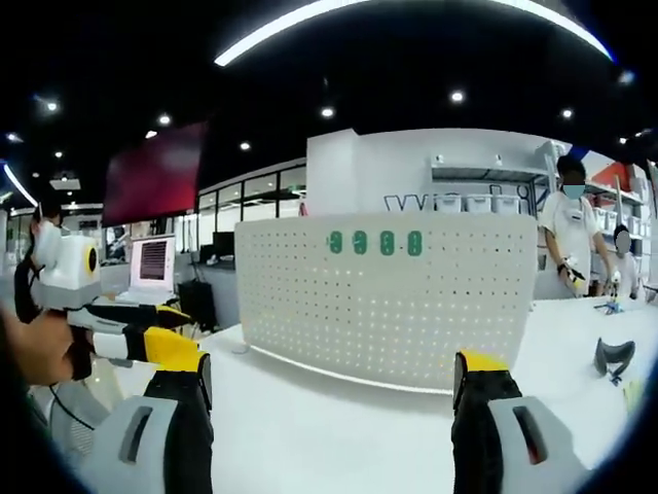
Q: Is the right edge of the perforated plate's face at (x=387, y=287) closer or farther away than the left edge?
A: closer
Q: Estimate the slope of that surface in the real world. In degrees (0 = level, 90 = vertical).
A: 90°
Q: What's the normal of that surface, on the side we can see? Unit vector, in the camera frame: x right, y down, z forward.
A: x=-0.45, y=0.05, z=-0.89
